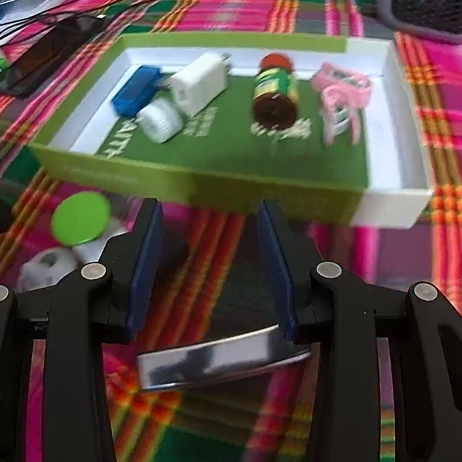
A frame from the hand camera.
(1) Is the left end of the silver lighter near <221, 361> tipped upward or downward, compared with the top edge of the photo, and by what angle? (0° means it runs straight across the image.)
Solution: downward by 14 degrees
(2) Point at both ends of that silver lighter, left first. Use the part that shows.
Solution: <137, 376> and <304, 336>
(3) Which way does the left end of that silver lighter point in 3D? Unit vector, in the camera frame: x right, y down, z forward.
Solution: x=-0.96, y=0.28, z=-0.04
